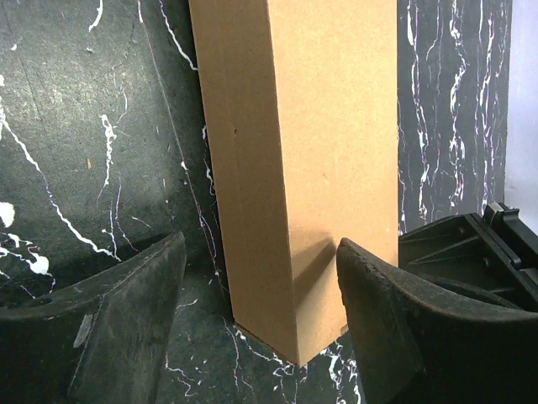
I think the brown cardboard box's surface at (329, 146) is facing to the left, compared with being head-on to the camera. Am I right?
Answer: no
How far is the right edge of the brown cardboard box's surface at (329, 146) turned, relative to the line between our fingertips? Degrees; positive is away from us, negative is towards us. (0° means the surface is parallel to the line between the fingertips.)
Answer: 42
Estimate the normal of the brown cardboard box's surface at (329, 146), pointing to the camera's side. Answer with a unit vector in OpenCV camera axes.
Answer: (0.68, 0.11, -0.73)
